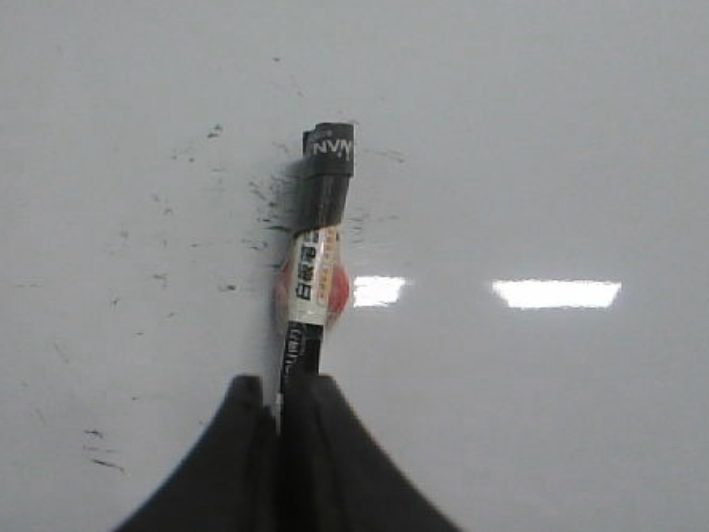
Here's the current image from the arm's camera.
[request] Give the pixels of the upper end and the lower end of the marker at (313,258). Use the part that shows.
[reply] (332,122) and (295,394)
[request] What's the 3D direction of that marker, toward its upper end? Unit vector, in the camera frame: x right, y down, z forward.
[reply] (0.13, -0.99, -0.01)
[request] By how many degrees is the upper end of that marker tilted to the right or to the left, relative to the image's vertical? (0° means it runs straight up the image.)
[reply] right by 8 deg
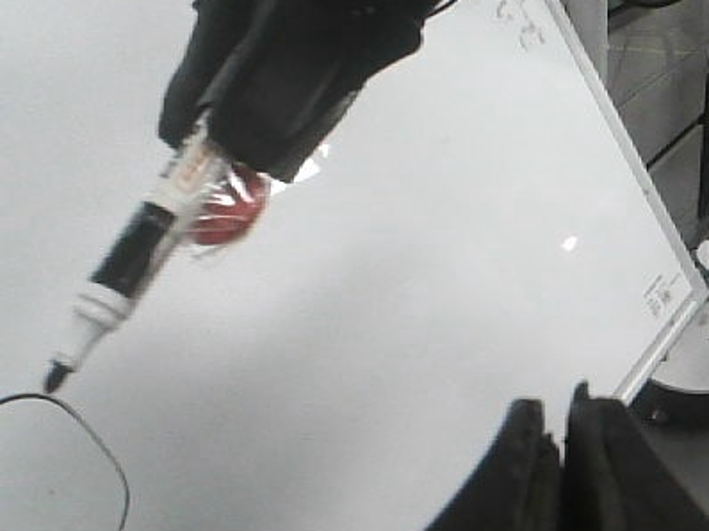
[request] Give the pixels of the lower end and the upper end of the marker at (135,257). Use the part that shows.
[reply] (47,393) and (217,133)
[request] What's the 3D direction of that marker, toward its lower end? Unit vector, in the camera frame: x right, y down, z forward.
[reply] (-0.46, 0.86, -0.23)
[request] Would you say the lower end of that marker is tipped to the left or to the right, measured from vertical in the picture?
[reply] left
